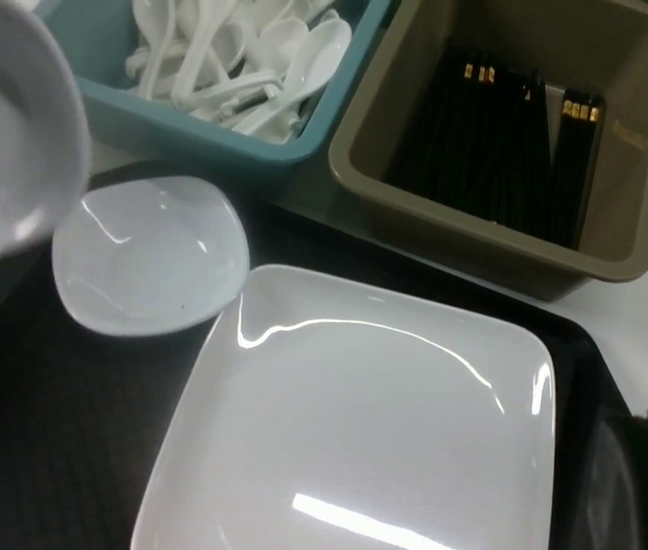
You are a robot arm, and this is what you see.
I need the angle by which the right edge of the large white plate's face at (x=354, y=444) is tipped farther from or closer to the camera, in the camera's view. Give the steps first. Normal (right, down, forward): x=0.05, y=-0.54, z=-0.84
Result: 5° farther from the camera.
